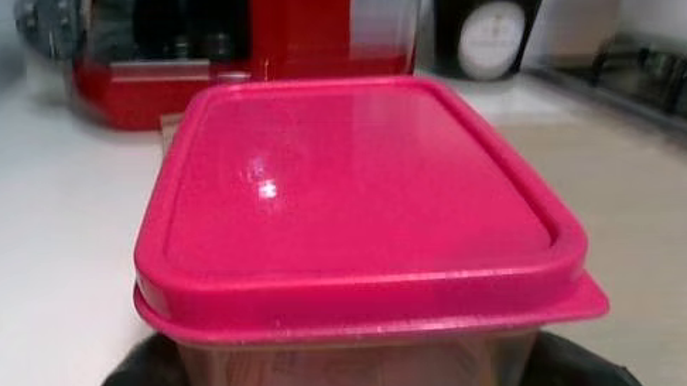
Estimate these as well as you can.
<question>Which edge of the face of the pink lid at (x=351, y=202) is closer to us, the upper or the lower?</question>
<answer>Lower.</answer>
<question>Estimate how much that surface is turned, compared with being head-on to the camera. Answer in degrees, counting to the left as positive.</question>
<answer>1</answer>
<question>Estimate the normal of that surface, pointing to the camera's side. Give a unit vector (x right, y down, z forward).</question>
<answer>(-0.01, -0.91, -0.41)</answer>
